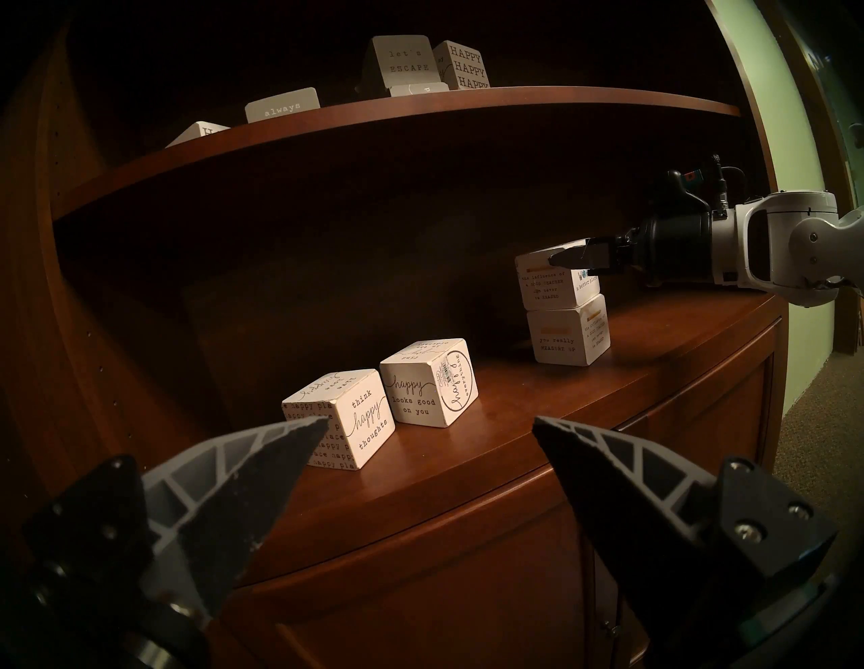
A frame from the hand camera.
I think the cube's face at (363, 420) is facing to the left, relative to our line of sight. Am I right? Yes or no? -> No
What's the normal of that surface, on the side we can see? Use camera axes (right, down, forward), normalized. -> (0.88, -0.13, -0.47)
